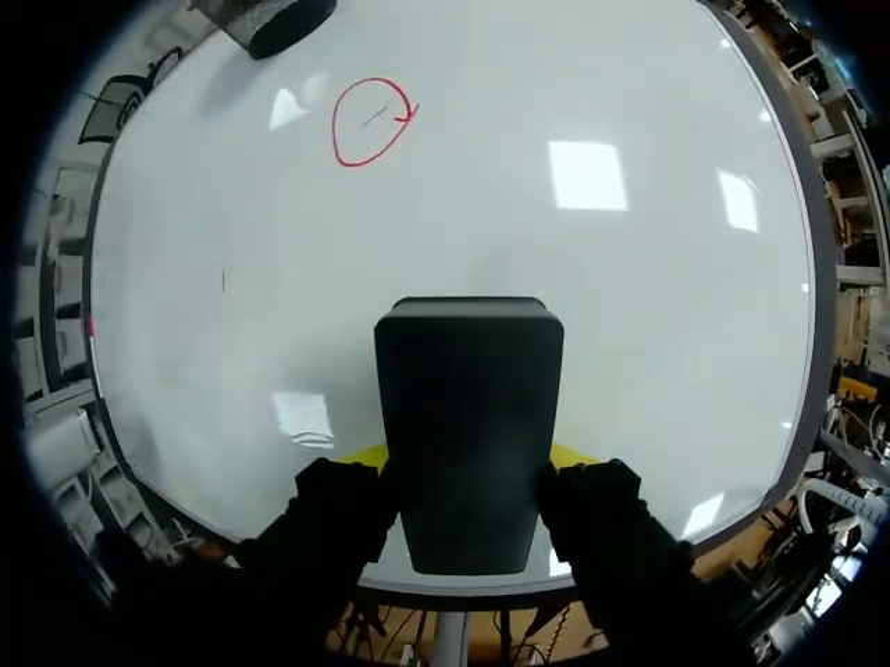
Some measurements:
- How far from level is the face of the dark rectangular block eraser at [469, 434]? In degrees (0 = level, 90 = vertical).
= 3 degrees
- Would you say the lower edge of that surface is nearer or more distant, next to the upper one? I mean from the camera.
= more distant
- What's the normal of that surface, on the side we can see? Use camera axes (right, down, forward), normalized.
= x=-0.07, y=0.19, z=-0.98
